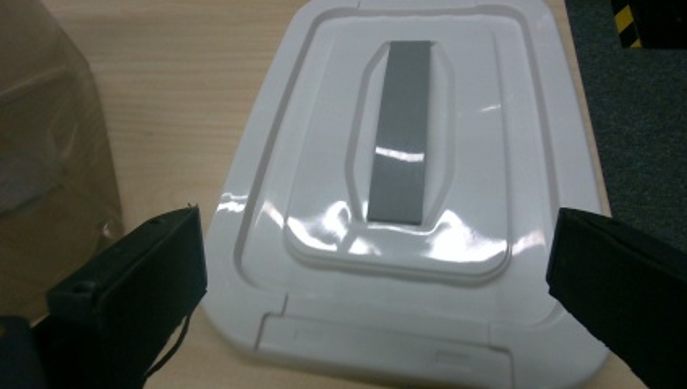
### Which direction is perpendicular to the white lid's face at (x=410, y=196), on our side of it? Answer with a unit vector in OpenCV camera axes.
(-0.12, -0.51, -0.85)

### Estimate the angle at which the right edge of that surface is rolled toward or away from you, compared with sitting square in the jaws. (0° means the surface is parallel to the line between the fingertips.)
8 degrees toward

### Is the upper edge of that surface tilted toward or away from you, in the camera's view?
Away

